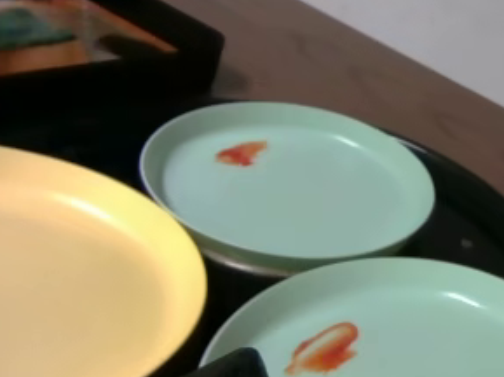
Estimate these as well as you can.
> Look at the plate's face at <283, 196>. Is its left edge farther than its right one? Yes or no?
no
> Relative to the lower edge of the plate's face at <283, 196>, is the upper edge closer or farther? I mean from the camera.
farther
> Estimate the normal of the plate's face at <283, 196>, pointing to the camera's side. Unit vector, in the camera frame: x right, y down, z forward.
(0.10, -0.81, -0.58)
